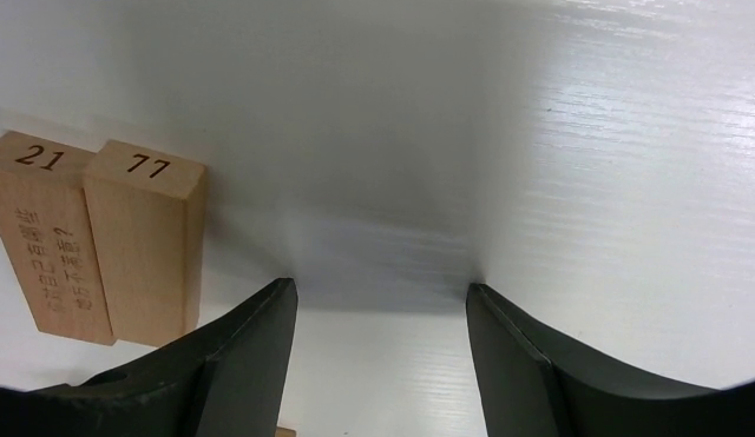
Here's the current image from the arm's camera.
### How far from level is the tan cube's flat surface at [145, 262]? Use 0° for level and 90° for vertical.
1 degree

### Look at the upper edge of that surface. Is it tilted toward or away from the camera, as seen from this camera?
Toward

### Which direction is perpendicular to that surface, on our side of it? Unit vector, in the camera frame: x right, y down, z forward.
x=-0.05, y=0.68, z=-0.73

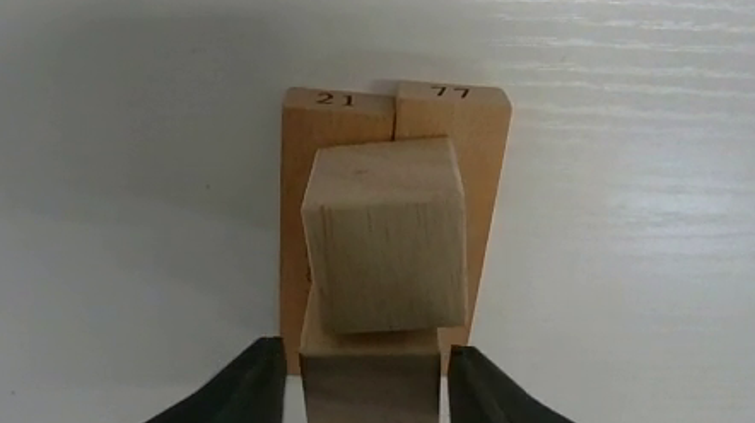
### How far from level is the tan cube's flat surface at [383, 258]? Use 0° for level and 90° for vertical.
2 degrees

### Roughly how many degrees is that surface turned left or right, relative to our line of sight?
2 degrees left

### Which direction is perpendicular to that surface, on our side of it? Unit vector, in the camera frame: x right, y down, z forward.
x=-0.03, y=0.43, z=-0.90

